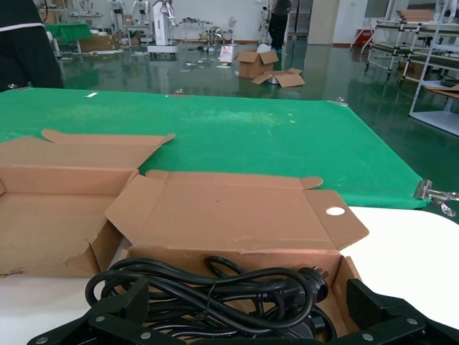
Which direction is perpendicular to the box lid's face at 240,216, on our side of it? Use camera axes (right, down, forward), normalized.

[0.02, -0.92, -0.38]

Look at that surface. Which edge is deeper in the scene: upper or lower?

upper

